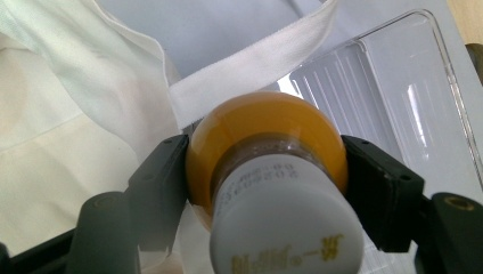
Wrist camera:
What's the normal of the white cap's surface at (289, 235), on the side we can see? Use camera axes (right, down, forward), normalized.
x=0.03, y=0.10, z=-0.99

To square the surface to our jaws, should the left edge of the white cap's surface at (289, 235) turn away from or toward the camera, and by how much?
turn it away from the camera by 1 degree

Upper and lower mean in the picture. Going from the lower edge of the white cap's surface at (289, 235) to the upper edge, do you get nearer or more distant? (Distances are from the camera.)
nearer

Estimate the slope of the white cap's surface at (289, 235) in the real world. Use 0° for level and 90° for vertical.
4 degrees

